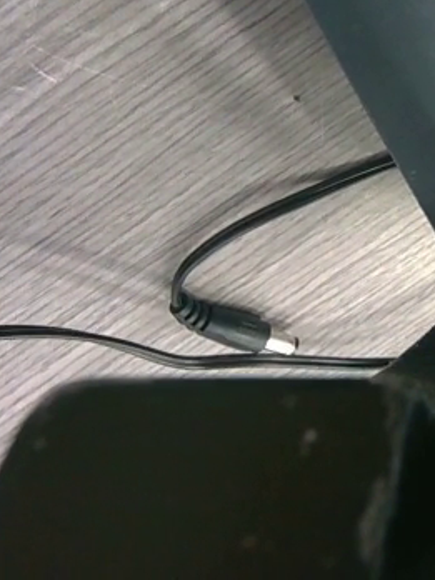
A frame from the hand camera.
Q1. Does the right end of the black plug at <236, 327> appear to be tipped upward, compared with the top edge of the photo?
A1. No

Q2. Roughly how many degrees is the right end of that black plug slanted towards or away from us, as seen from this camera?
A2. 36° away

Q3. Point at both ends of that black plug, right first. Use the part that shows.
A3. <296, 348> and <173, 306>

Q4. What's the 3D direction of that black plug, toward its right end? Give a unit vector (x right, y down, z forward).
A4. [0.76, 0.34, 0.55]

